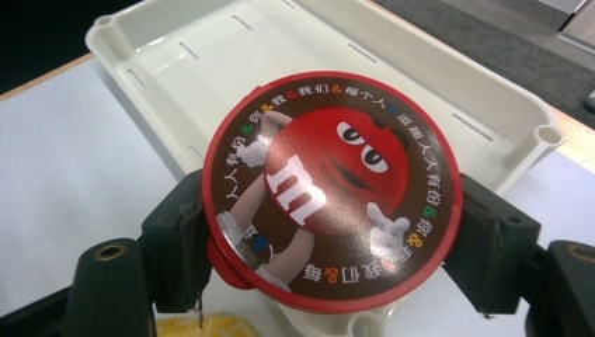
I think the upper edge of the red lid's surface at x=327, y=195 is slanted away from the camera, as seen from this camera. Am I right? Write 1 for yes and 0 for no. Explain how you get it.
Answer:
Normal (right, down, forward): x=0.02, y=-0.40, z=-0.92
Result: 1
